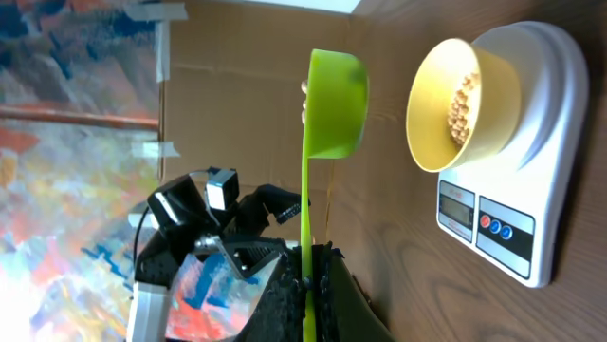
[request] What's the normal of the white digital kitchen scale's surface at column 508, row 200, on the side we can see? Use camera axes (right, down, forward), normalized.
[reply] x=-0.99, y=0.02, z=-0.11
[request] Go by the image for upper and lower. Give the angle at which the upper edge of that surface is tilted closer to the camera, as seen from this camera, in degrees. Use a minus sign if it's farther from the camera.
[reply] 5
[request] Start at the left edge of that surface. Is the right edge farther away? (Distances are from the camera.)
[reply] nope
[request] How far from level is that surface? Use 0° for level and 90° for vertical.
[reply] 6 degrees
